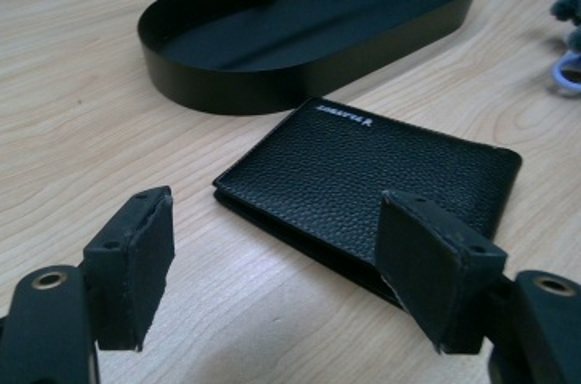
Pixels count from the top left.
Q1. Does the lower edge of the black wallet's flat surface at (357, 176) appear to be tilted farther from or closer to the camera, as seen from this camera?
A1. Closer.

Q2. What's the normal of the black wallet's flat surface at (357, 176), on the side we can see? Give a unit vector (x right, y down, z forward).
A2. (0.04, -0.67, -0.74)

